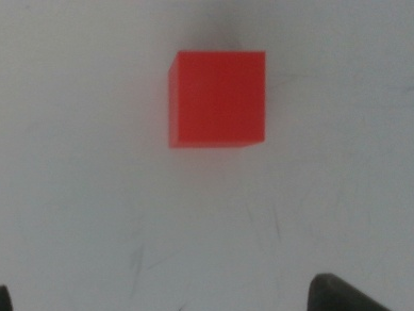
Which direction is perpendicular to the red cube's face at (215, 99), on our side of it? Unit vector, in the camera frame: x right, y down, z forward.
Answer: [0.14, 0.01, -0.99]
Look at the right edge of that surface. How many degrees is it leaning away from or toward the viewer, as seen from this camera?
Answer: 9 degrees away
